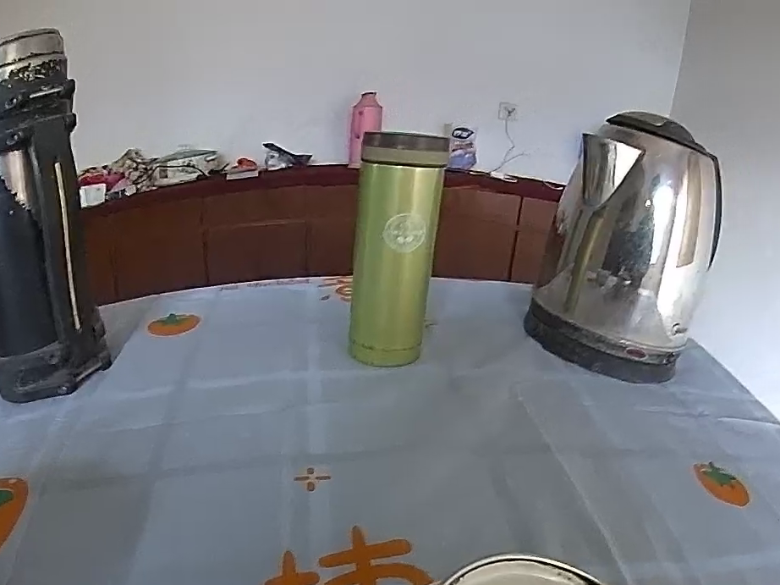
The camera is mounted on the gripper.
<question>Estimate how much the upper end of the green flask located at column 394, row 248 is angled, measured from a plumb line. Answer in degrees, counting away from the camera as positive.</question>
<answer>1</answer>
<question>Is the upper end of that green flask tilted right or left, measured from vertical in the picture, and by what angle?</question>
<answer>Right by 6°.</answer>
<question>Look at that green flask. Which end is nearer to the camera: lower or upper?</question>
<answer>The upper end.</answer>
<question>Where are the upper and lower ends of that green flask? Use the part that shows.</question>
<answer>column 408, row 132 and column 382, row 368</answer>
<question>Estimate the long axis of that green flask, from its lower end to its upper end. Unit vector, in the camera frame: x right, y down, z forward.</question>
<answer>[0.08, -0.95, -0.31]</answer>
